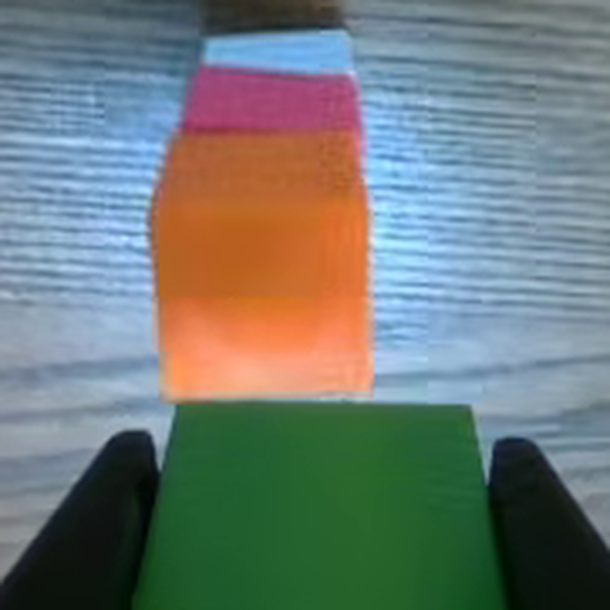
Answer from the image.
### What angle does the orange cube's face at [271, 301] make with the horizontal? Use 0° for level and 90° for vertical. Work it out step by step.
Normal (right, down, forward): (-0.02, 0.40, -0.92)
Up: (0.03, 0.46, -0.89)
Result: 5 deg

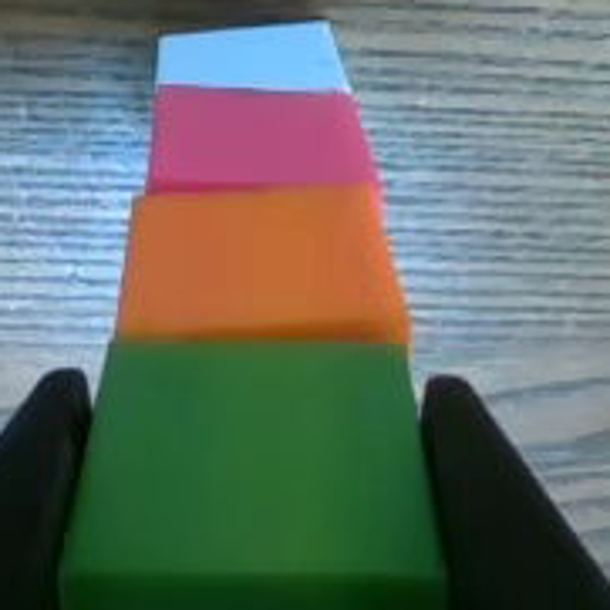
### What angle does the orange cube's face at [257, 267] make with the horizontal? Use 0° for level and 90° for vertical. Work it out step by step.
Normal (right, down, forward): (0.01, -0.76, -0.64)
Up: (0.10, 0.54, -0.84)
Result: 83 deg

